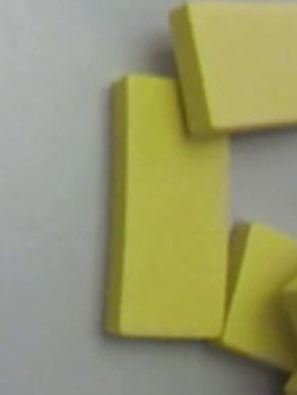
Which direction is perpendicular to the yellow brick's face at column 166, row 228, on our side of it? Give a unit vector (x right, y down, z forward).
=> (0.49, -0.11, -0.87)
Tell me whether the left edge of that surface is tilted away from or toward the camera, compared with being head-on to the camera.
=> toward the camera
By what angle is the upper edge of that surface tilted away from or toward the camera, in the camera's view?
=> away from the camera by 5°
